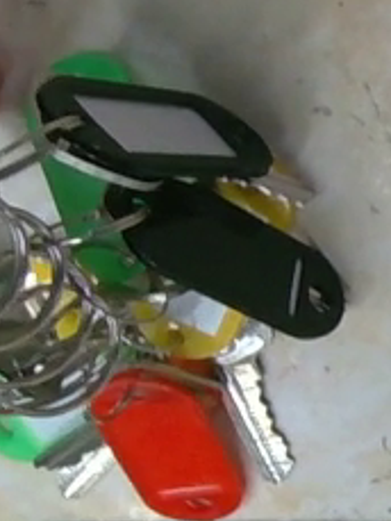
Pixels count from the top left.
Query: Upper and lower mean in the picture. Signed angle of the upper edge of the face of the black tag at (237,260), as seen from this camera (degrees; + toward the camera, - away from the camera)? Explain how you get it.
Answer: Normal (right, down, forward): (0.56, -0.27, -0.78)
Result: -20
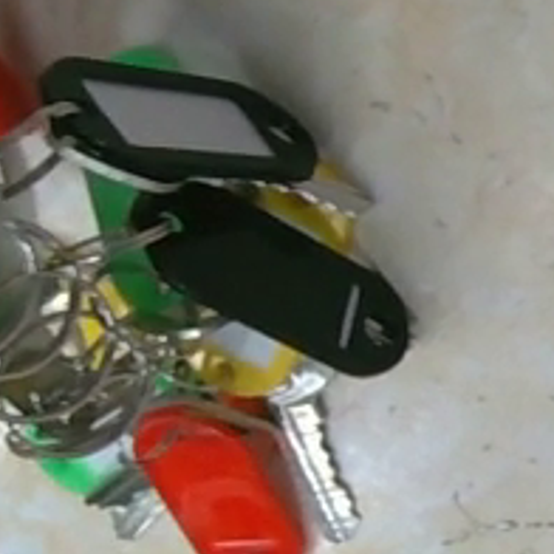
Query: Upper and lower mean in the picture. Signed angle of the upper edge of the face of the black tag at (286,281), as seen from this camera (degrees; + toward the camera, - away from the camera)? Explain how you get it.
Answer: Normal (right, down, forward): (0.46, -0.19, -0.87)
Result: -13
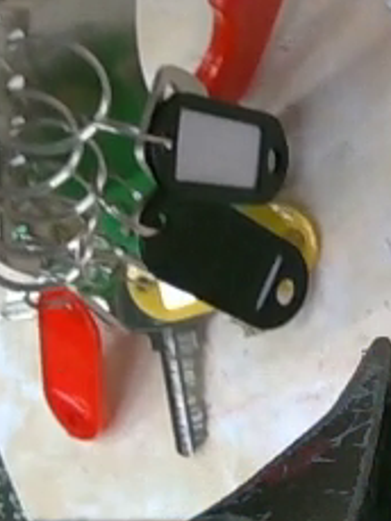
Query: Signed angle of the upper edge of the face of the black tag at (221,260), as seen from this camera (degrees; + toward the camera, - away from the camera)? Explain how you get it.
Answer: Normal (right, down, forward): (0.47, 0.27, -0.84)
Result: 18
